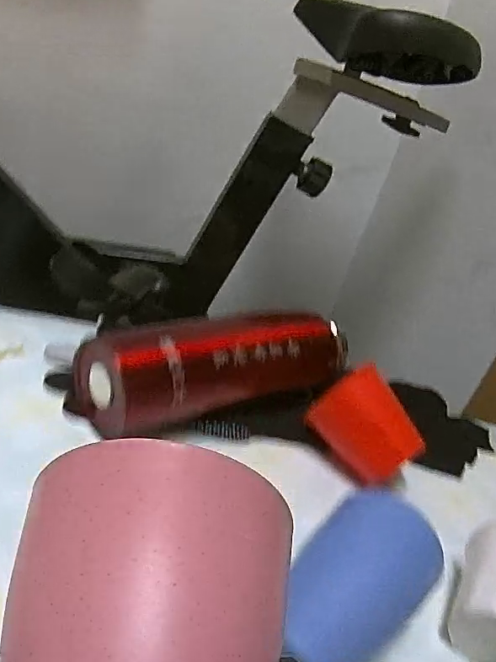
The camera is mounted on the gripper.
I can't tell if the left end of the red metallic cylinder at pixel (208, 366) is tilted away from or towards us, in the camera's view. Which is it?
Towards.

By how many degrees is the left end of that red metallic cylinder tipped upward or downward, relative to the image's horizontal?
11 degrees down.

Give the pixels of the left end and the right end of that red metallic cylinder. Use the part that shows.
(73, 396) and (344, 342)

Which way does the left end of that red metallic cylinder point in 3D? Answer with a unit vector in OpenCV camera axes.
x=-0.78, y=0.13, z=-0.61

